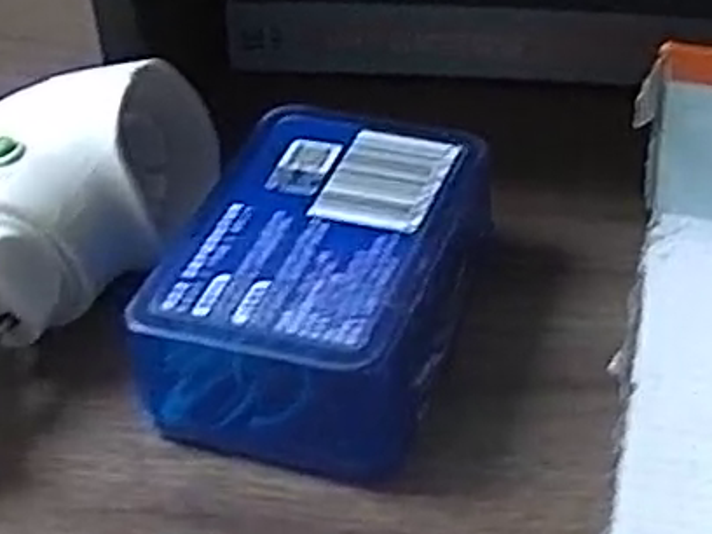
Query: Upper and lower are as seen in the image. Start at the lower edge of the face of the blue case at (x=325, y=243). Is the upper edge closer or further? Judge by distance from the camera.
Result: further
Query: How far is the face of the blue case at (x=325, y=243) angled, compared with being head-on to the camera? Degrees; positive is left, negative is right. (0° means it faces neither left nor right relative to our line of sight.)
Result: 6
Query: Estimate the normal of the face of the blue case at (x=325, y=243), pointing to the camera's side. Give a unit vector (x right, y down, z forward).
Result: (-0.05, -0.78, -0.63)
